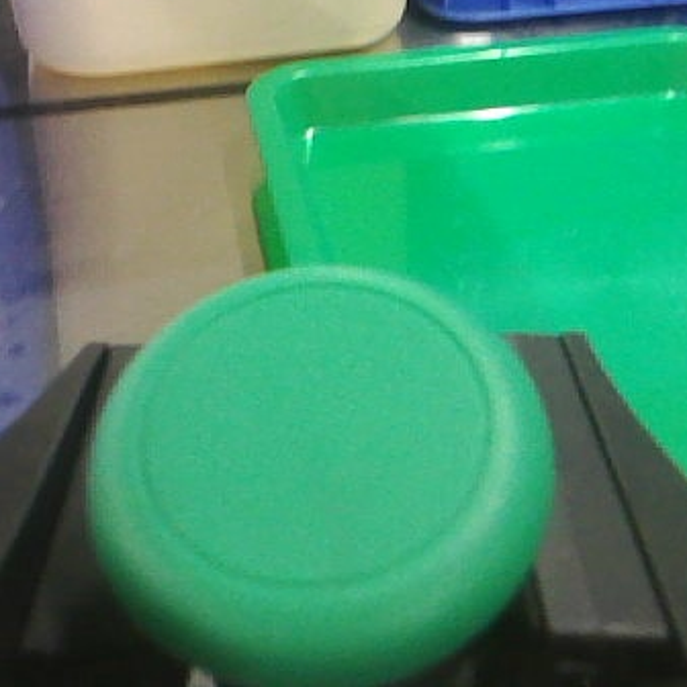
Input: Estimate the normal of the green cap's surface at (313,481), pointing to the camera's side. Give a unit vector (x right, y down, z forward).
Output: (-0.06, -0.64, -0.76)
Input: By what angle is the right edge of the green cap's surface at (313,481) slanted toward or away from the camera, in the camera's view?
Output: 5 degrees toward
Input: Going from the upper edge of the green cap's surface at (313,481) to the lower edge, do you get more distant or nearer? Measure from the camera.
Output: nearer
